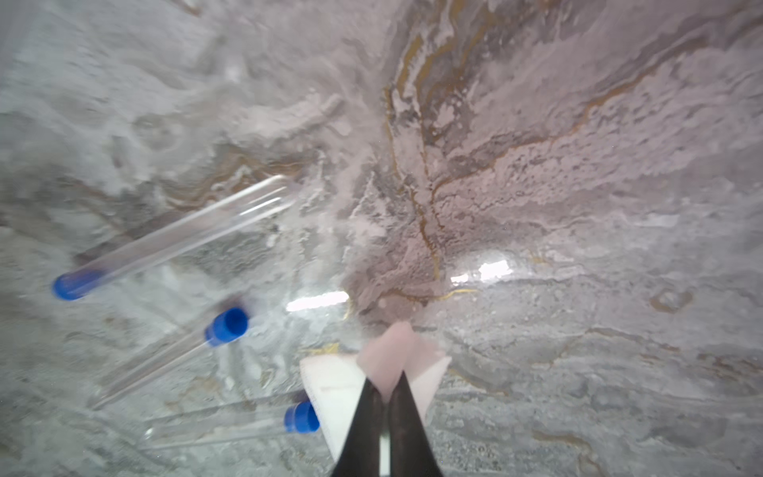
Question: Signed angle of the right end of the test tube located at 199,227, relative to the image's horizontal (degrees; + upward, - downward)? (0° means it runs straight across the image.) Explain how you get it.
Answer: Ends: right 297,184; left 53,292
Result: 24

